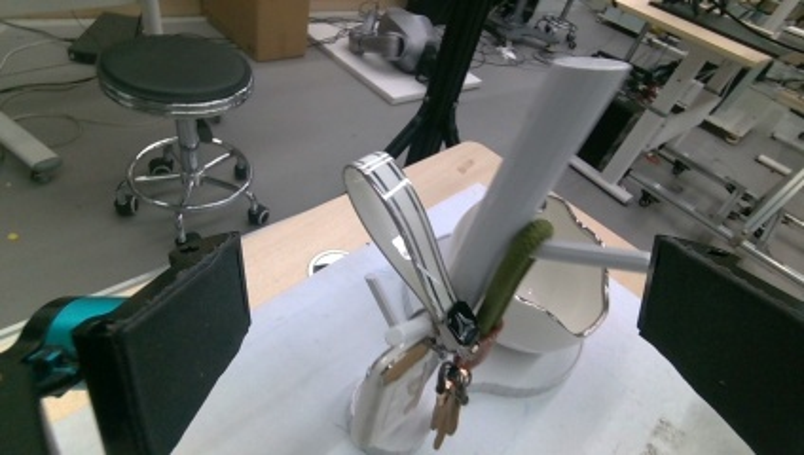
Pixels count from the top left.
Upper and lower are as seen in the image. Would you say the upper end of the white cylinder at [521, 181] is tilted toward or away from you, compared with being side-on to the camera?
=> Toward.
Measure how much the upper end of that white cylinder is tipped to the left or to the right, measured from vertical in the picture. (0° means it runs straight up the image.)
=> 31° right.
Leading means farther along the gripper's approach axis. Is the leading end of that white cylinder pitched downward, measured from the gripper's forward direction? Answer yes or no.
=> Yes.
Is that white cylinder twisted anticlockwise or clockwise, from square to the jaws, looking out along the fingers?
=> Clockwise.
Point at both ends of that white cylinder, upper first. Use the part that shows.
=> [600, 51] and [453, 294]
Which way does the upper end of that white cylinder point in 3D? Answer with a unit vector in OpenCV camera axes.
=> [0.27, -0.69, -0.67]
